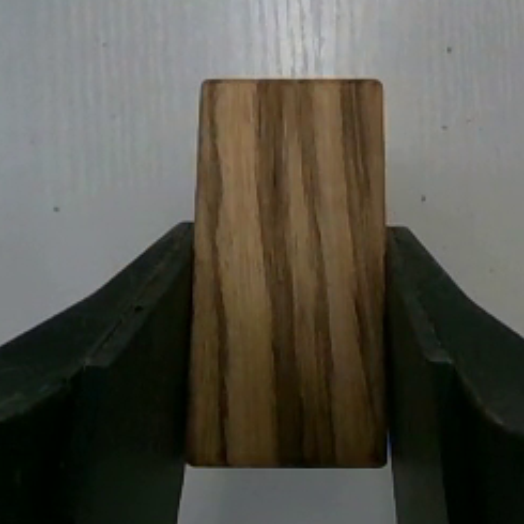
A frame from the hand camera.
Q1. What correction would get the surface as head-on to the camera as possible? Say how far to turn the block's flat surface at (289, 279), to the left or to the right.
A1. Turn it right by 1°

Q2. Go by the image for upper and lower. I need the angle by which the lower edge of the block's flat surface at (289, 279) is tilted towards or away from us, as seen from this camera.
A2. Towards by 4°

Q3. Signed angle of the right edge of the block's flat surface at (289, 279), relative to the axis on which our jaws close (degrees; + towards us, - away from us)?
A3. -2

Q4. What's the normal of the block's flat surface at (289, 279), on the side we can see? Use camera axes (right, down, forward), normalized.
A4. x=-0.04, y=-0.09, z=-1.00

